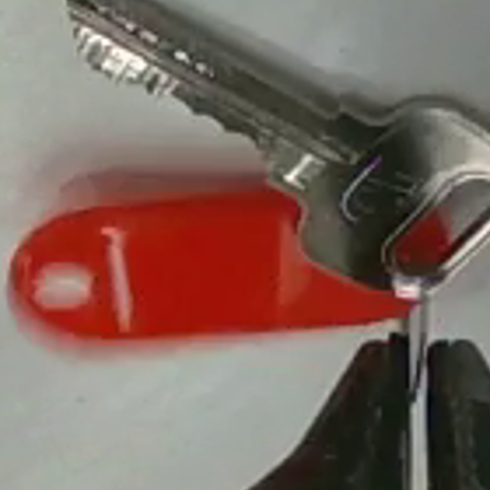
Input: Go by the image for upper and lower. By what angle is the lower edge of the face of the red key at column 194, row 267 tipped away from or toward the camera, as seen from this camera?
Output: 38° away
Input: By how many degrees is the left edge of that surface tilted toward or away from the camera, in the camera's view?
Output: 5° away
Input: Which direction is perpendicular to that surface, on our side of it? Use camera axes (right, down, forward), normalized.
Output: (-0.04, 0.59, -0.80)
